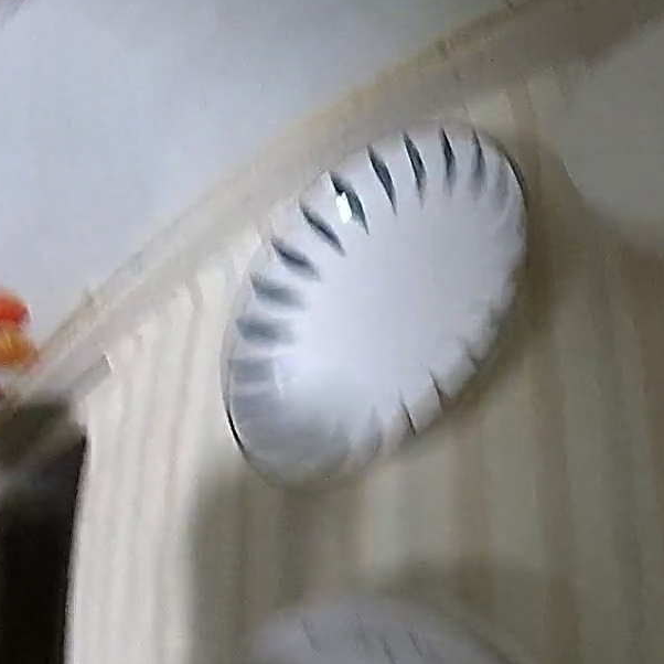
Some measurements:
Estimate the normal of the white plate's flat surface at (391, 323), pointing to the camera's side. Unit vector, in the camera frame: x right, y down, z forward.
(-0.69, -0.40, -0.60)
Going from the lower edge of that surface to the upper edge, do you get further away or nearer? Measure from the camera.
Further away
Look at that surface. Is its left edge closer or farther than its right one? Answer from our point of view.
Farther
